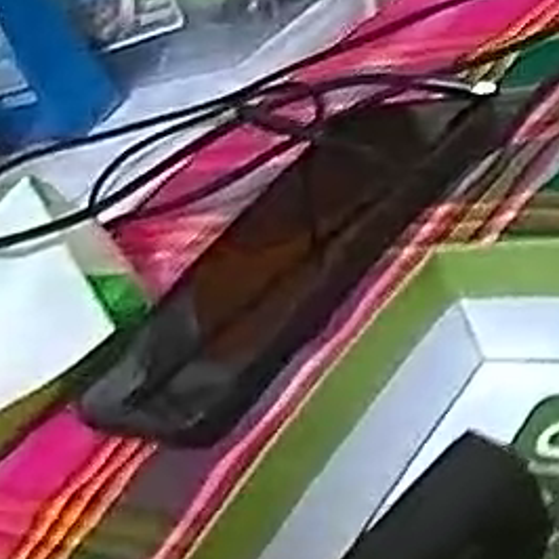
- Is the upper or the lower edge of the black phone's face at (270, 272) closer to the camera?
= The lower edge.
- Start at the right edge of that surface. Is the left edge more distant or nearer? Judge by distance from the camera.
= More distant.
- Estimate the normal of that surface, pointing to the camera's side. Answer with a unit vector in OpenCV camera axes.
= x=-0.43, y=-0.79, z=-0.43
